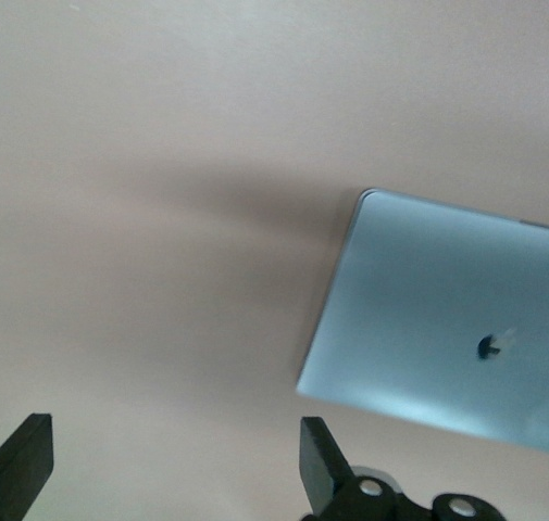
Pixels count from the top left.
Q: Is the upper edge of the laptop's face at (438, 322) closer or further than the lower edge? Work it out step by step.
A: Normal (right, down, forward): x=0.04, y=0.36, z=-0.93
Result: Closer.
